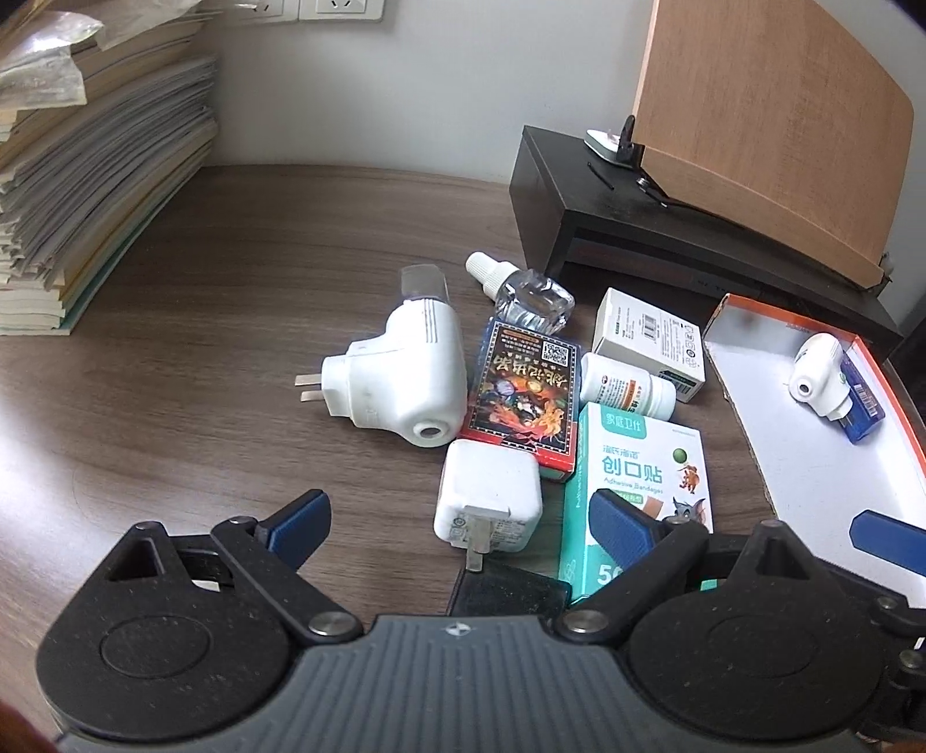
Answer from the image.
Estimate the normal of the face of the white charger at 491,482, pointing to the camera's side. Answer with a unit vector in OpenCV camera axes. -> x=0.19, y=-0.79, z=-0.59
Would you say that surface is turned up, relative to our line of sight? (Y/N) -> Y
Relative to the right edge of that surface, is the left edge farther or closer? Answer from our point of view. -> Closer.
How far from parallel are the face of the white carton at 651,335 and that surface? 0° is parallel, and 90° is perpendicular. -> 14 degrees.
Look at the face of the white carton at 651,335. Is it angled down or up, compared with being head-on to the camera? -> Up.
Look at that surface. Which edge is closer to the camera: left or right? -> The left edge.
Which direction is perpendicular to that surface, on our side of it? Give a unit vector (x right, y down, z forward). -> x=0.16, y=-0.62, z=-0.77
